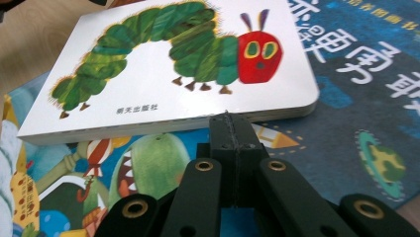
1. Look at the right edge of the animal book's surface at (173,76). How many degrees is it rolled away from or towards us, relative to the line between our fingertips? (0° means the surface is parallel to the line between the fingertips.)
12 degrees towards
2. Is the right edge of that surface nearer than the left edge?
Yes
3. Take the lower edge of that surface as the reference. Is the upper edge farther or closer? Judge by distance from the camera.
Farther
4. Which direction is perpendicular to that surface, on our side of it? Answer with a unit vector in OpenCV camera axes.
(-0.20, -0.51, -0.84)
